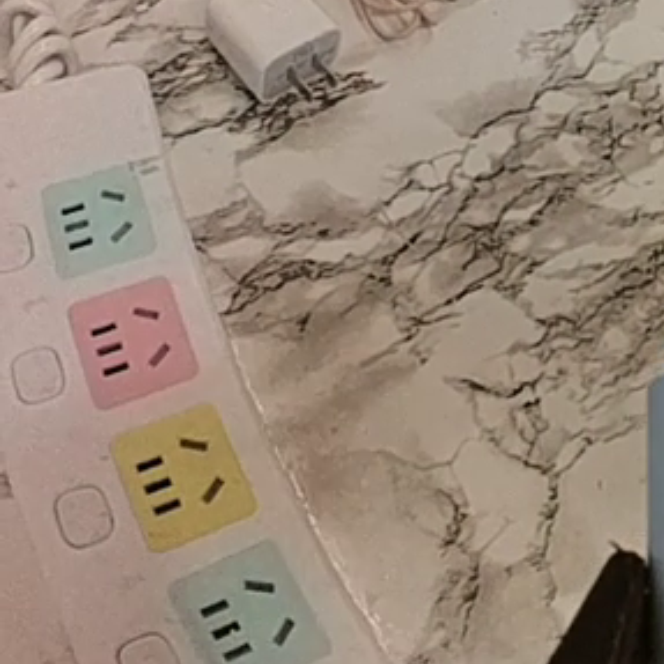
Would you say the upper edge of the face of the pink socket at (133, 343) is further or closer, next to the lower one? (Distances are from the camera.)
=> further
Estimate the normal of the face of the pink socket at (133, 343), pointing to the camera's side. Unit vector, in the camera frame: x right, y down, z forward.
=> (0.08, -0.40, -0.91)
